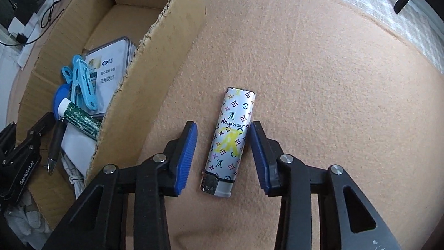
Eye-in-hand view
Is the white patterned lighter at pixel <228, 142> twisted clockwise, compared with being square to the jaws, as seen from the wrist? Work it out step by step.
Ends: upper <242, 89>; lower <213, 195>
Axis, lower to upper (right, down, forward): [0.25, -0.97, 0.06]
Fingers: [0.00, -0.49, 0.87]
Result: yes
